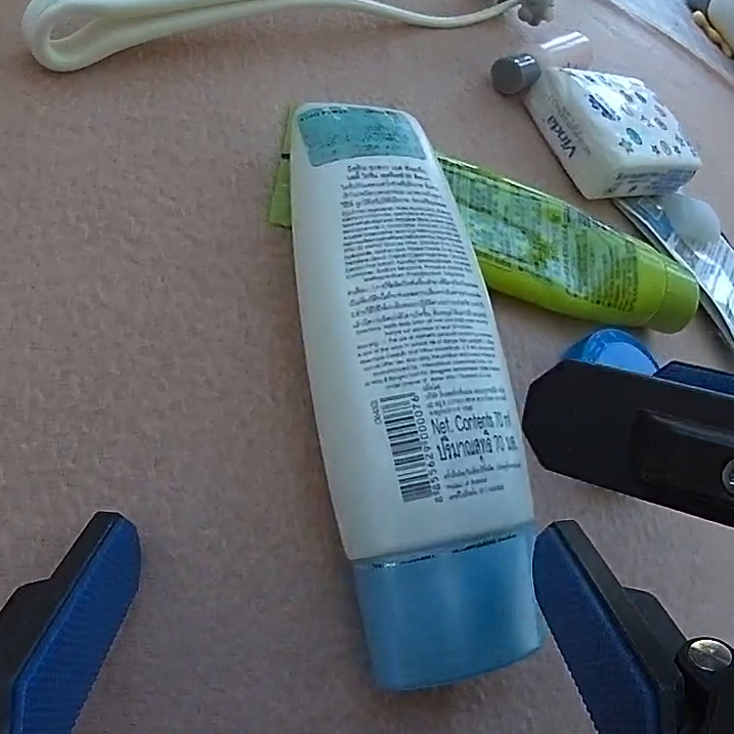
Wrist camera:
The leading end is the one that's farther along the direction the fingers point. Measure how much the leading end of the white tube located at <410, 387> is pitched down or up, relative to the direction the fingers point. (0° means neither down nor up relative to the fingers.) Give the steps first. Ends: upper <347, 96>; lower <463, 680>
Axis, lower to upper (right, down, forward): [-0.18, -0.95, 0.27]
Fingers: [-0.06, -0.29, 0.96]
Result: 57° up.
